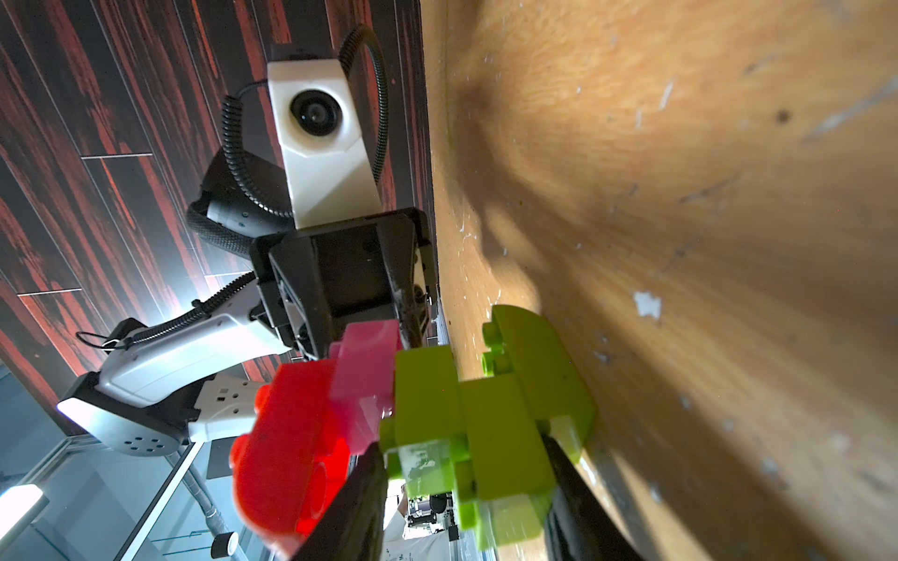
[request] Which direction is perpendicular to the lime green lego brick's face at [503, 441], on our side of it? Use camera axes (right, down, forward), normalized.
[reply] x=-0.07, y=-0.77, z=-0.63
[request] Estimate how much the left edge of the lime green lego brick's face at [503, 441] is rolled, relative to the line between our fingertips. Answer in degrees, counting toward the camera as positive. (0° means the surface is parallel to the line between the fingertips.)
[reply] -4
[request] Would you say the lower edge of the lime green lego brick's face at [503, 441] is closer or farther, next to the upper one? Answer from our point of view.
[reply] Closer
